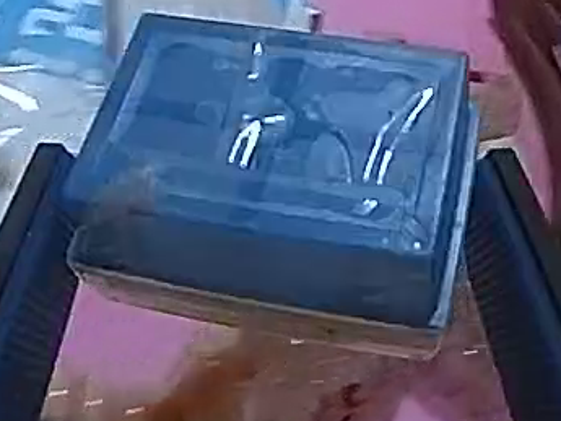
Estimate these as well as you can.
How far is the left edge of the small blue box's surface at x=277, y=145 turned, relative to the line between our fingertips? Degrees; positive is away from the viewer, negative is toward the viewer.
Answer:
5
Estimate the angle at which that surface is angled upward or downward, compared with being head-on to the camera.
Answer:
Upward by 33 deg
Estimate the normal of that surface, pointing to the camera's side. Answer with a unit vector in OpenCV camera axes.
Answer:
x=-0.08, y=-0.49, z=-0.87
